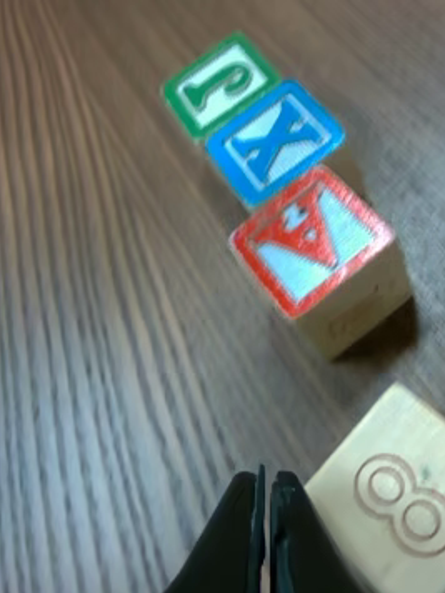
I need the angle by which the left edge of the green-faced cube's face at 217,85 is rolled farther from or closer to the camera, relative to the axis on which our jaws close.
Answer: 20° farther.
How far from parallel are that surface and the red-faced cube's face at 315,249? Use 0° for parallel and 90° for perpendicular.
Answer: 0°.
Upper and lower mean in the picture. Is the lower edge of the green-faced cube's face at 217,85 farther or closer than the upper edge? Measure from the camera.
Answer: Closer.
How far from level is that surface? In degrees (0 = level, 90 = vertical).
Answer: 0°.
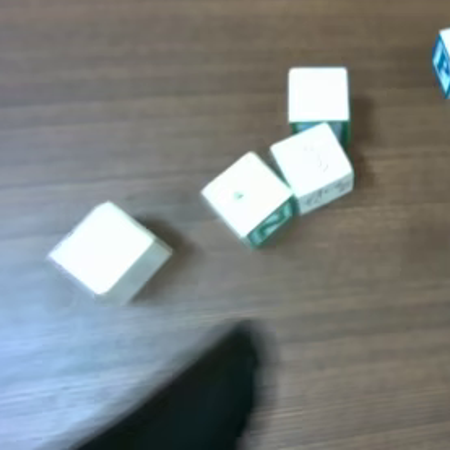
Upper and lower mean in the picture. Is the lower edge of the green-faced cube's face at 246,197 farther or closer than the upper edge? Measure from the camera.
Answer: Closer.
